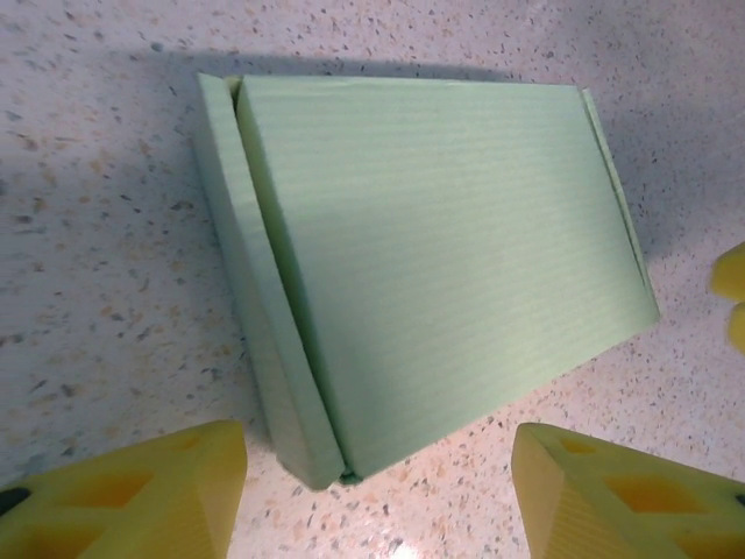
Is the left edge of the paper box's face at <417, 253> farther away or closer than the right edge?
closer
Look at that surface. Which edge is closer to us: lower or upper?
the lower edge
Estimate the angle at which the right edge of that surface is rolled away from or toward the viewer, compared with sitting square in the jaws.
away from the viewer by 30 degrees
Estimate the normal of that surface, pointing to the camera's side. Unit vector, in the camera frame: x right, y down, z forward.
[0.48, -0.20, -0.85]
